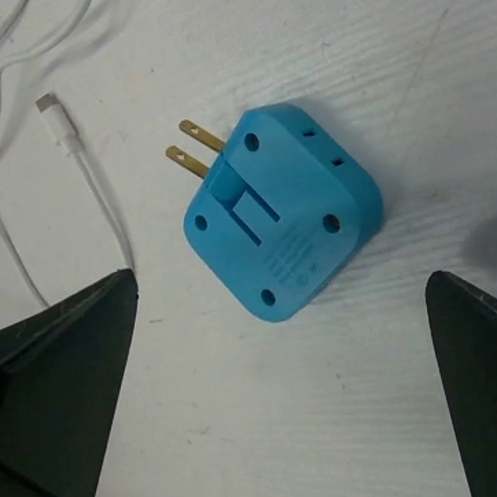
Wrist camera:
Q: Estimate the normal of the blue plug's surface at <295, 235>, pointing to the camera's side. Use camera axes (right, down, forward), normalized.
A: (-0.62, 0.33, -0.71)
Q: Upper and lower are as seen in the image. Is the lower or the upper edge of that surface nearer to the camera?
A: Upper.
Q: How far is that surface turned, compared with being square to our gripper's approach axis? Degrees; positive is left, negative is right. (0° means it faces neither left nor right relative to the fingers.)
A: 38
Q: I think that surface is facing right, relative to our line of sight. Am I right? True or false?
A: False.
